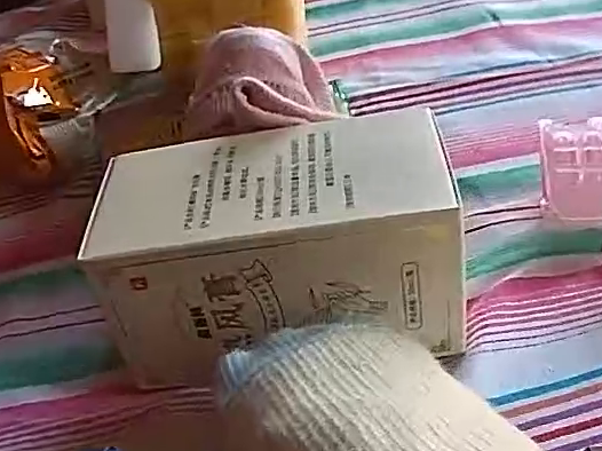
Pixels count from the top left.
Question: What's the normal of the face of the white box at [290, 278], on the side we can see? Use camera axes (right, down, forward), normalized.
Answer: x=0.00, y=0.57, z=-0.82

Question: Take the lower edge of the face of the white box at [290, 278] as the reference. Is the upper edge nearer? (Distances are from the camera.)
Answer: Yes.

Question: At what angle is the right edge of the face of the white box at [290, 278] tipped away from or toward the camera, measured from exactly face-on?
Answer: Toward by 1°.

